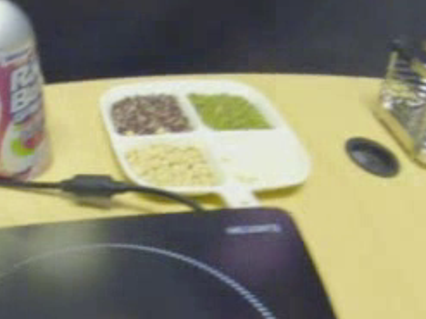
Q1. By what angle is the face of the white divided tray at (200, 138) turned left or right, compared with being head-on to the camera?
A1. 2° right

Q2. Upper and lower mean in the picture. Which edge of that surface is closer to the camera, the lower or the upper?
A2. Lower

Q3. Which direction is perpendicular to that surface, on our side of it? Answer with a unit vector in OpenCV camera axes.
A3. x=0.05, y=-0.77, z=-0.64

